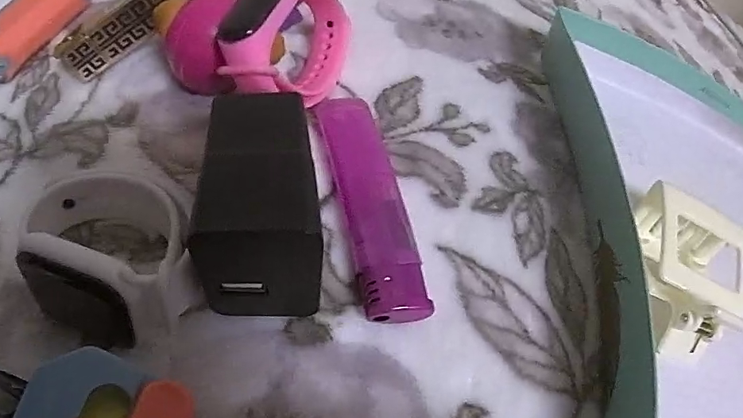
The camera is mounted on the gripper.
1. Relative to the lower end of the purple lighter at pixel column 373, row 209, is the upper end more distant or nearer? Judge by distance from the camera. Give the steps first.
Ends: upper column 337, row 96; lower column 401, row 324
Axis, lower to upper (right, down, forward): (-0.22, -0.83, 0.52)
Result: more distant
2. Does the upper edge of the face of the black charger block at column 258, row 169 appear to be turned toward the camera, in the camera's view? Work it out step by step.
Normal (right, down, forward): (0.14, -0.63, -0.76)
Result: no
